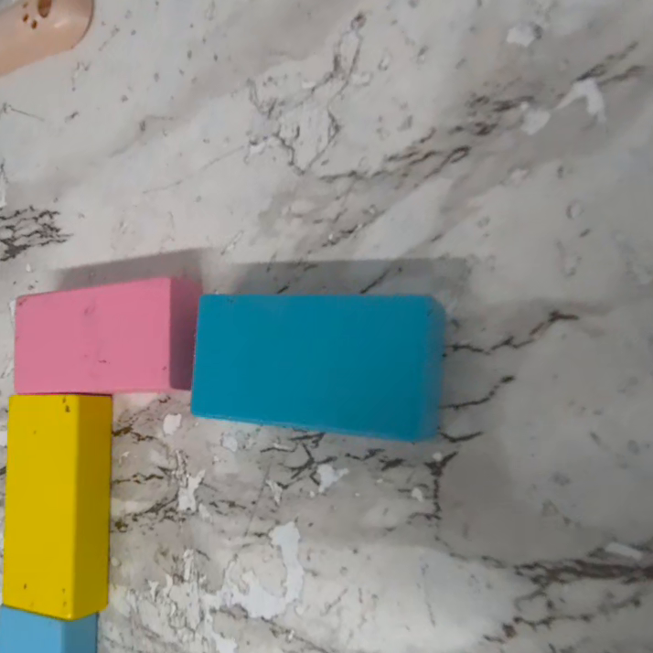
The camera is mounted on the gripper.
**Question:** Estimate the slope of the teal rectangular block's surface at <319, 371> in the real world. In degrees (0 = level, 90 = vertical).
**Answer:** 2°

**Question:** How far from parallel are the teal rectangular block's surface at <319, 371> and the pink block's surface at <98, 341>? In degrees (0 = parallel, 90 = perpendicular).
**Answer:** 1°

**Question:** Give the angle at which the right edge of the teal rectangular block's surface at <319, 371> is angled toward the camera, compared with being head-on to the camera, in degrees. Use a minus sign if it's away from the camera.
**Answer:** 23

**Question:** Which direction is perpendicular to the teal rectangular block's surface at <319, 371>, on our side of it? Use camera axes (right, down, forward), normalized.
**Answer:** (-0.38, -0.16, -0.91)

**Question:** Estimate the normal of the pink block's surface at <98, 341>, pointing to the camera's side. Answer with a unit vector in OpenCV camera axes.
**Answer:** (-0.38, -0.14, -0.92)

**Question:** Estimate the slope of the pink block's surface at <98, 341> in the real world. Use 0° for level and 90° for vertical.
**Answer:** 1°

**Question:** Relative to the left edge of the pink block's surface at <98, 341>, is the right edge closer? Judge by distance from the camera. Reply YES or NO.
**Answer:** YES

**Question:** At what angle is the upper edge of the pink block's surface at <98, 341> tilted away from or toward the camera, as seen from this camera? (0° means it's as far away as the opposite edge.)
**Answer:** 8° away

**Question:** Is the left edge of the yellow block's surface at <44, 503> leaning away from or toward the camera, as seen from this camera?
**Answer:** away

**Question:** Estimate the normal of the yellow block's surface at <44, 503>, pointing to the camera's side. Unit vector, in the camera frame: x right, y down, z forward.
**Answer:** (-0.36, -0.13, -0.92)

